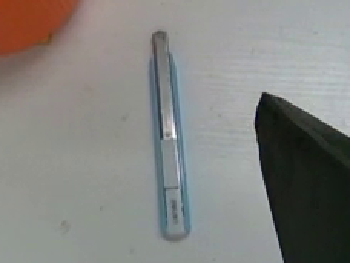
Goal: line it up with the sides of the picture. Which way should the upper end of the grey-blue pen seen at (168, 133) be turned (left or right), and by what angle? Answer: turn it 5 degrees right
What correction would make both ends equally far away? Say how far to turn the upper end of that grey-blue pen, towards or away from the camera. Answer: turn it 19 degrees towards the camera
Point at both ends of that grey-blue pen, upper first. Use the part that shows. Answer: (160, 31) and (177, 240)
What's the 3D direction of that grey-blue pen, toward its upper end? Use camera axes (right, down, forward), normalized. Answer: [-0.07, -0.95, 0.32]
